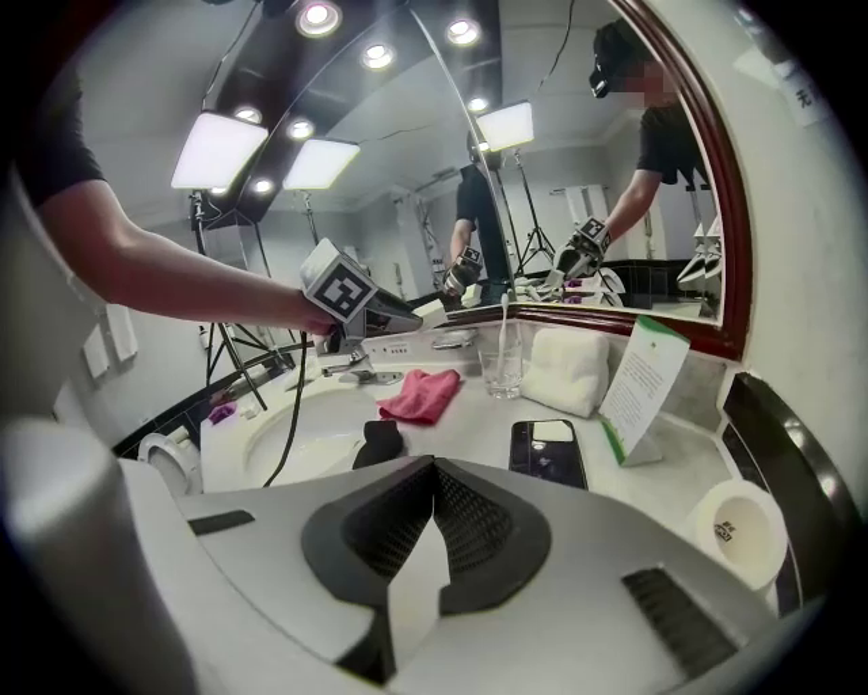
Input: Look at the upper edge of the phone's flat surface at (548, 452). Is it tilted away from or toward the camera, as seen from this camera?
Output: Away
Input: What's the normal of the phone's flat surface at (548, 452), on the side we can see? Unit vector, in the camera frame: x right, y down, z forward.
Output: (-0.27, -0.91, -0.31)
